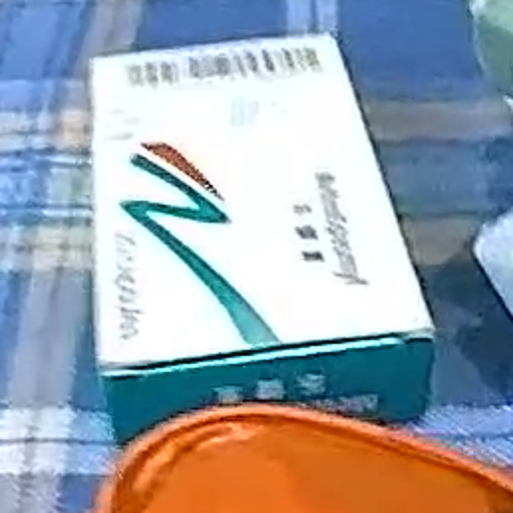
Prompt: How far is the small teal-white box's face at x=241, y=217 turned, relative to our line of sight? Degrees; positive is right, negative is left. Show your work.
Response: Normal (right, down, forward): x=-0.05, y=-0.77, z=-0.64
Result: -6

